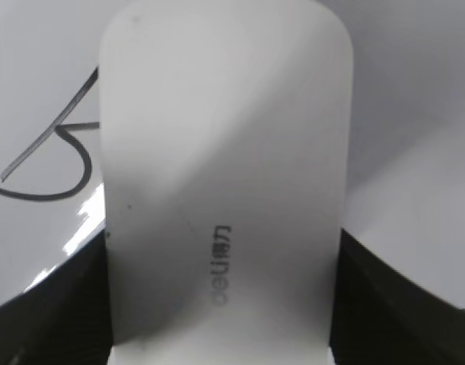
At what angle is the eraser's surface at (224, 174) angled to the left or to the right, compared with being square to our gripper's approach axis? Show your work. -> Normal (right, down, forward): (0.03, 0.22, -0.97)
Fingers: (-0.05, -0.45, 0.89)
Result: 1 degree left
